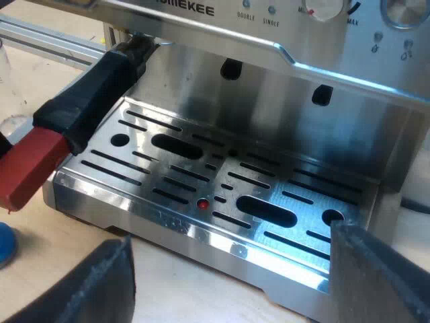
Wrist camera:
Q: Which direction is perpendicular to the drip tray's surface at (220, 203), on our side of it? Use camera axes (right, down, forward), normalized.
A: [0.00, -0.65, -0.76]
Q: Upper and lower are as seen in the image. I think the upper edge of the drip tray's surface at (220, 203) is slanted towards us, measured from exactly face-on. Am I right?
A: No
